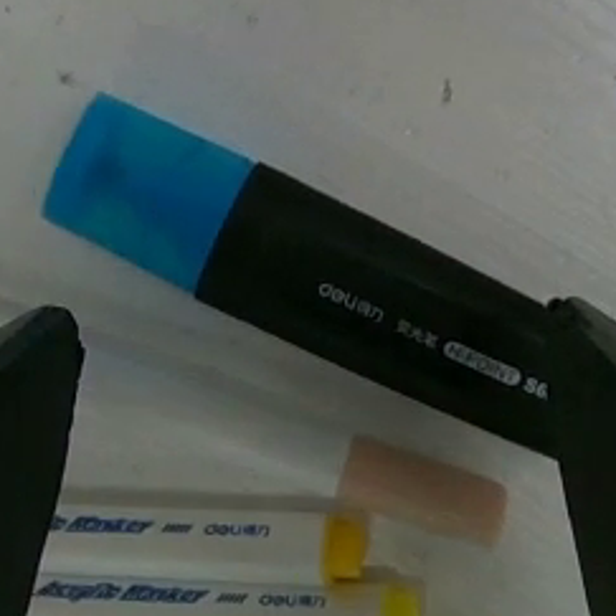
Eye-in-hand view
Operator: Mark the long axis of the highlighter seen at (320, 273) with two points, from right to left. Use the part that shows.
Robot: (575, 404) and (67, 143)
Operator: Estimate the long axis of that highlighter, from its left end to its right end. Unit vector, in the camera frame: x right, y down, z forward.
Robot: x=0.89, y=0.46, z=0.01
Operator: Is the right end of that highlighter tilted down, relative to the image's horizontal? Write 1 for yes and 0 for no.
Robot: 1
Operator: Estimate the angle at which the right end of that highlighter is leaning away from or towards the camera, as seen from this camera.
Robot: 0°.
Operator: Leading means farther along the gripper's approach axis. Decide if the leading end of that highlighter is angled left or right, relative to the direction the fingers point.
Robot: Left.
